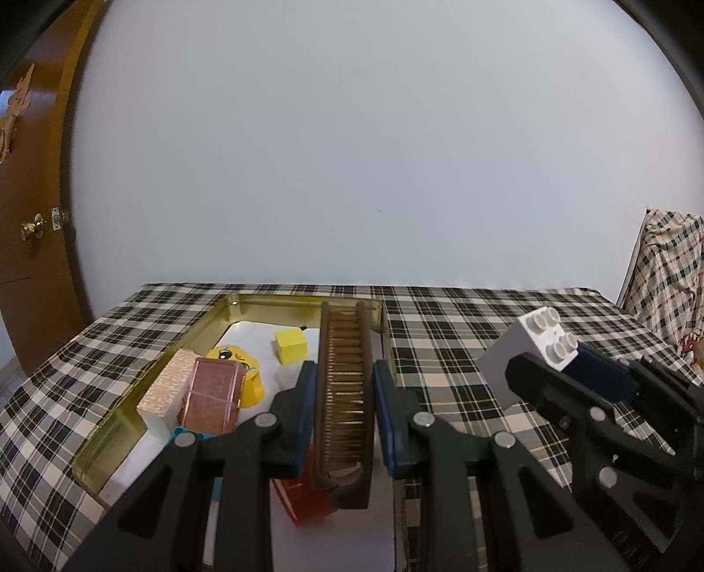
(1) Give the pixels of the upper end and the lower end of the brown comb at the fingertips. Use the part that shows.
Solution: <347, 300> and <340, 509>
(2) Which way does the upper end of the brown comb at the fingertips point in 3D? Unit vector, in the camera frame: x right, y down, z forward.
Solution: [0.01, -0.76, 0.65]
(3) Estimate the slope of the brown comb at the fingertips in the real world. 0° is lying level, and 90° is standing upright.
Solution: 29°.
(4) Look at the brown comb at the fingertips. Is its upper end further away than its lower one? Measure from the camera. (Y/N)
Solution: Y
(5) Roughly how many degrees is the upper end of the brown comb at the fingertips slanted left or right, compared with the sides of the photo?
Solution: 2° right.
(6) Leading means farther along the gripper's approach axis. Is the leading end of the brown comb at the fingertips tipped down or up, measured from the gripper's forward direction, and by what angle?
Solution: 38° up.
